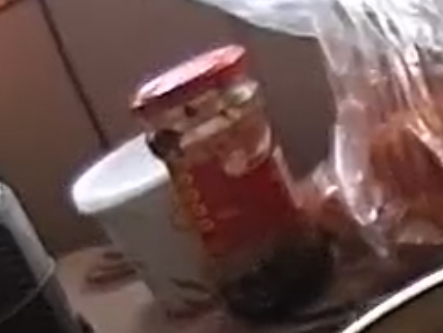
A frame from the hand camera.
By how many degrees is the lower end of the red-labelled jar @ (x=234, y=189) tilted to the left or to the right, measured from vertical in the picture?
22° right
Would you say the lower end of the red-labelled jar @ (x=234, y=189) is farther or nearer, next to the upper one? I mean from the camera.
farther
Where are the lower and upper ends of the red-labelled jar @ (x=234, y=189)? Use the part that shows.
(x=288, y=315) and (x=184, y=62)
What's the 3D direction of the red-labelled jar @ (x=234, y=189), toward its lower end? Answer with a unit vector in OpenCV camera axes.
x=0.39, y=0.89, z=0.24
